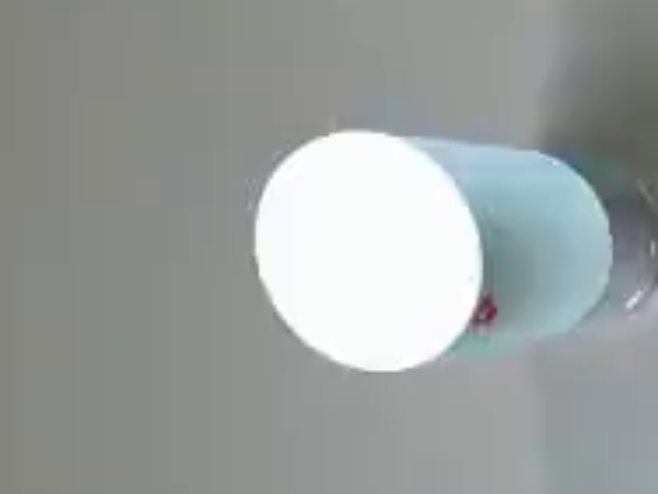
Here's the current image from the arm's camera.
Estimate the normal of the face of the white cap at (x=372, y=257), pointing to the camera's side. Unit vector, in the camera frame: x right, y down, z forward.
x=-0.46, y=0.05, z=-0.88
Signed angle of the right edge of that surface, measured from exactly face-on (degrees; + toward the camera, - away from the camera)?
26
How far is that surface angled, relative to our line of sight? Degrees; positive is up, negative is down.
-3
